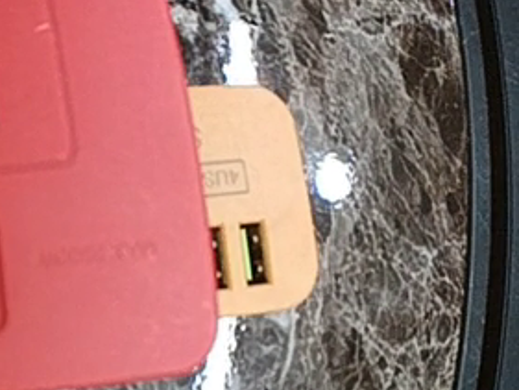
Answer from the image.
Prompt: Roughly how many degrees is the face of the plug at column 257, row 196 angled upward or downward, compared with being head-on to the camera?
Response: Up by 10 degrees.

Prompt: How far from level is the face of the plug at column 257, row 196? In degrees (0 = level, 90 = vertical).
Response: 3 degrees.

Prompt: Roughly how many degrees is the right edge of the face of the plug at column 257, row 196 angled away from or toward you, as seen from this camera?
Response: Away by 26 degrees.

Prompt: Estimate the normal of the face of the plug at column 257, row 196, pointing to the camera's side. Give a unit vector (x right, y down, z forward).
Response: (0.44, -0.16, -0.89)

